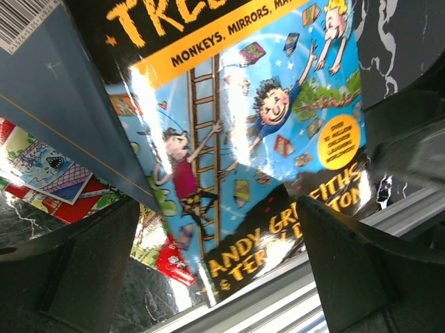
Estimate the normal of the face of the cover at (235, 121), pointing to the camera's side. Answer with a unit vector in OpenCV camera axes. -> x=0.44, y=0.27, z=-0.86
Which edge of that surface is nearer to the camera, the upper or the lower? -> Upper.
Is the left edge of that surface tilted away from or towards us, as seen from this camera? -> Towards.
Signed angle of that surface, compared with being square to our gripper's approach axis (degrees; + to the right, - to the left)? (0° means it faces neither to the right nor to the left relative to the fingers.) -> 30
